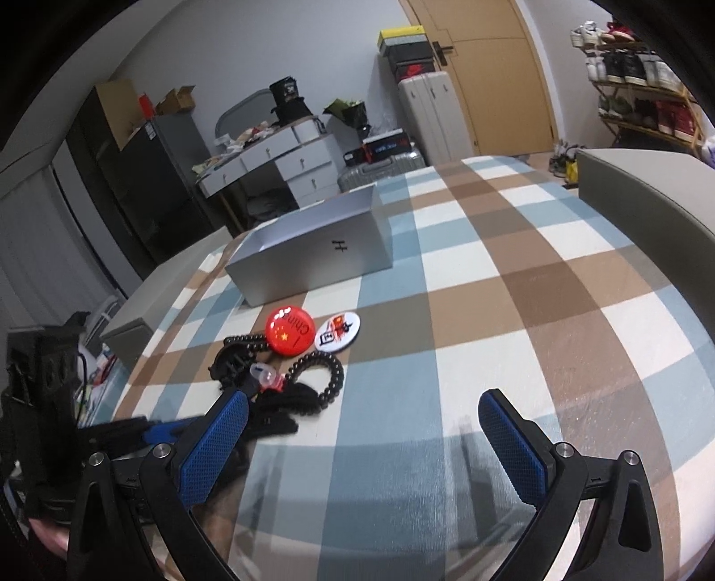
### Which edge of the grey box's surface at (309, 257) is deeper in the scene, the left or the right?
left

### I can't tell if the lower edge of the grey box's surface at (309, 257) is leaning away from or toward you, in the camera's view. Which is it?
away

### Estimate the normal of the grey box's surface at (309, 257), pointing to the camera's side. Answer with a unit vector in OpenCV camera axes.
(-0.08, 0.60, -0.80)

